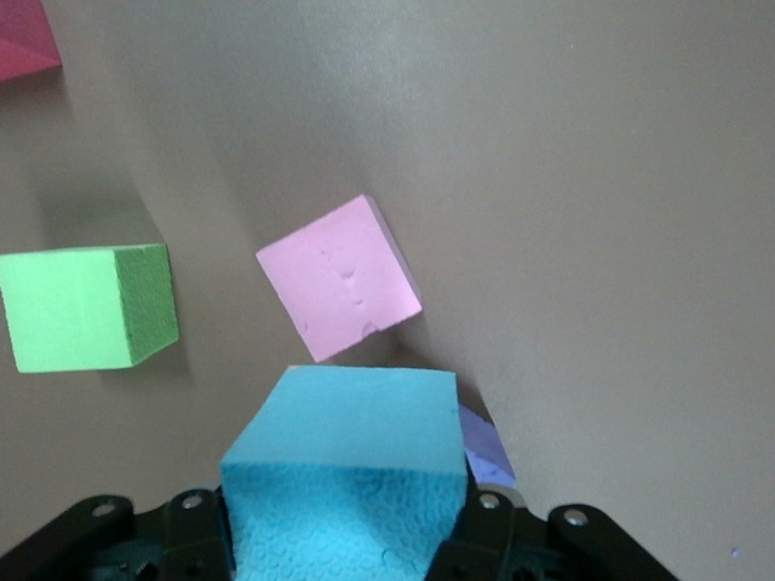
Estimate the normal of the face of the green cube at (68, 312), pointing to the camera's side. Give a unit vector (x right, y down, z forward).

x=-0.01, y=0.17, z=-0.98

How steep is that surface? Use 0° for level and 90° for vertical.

2 degrees

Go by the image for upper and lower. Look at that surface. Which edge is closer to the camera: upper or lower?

the upper edge

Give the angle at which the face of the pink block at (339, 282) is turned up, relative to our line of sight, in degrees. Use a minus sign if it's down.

-10

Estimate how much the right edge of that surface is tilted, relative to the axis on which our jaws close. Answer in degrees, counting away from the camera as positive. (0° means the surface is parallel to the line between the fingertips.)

-1

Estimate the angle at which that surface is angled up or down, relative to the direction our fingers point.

6 degrees down

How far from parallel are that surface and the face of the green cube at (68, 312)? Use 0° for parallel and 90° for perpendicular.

2 degrees

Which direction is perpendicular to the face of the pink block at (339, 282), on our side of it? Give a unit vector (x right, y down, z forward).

x=-0.03, y=0.19, z=-0.98

